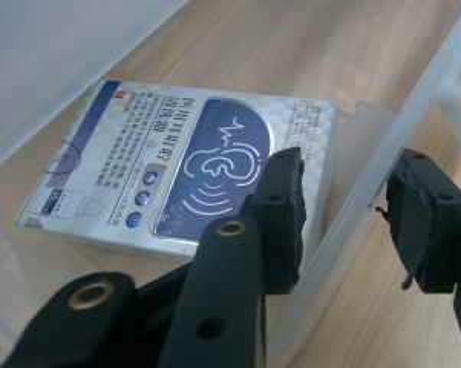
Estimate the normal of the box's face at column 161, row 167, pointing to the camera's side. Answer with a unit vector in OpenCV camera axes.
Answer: [-0.31, -0.41, -0.86]
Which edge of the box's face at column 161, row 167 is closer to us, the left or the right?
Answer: right
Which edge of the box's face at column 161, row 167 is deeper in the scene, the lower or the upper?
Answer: upper
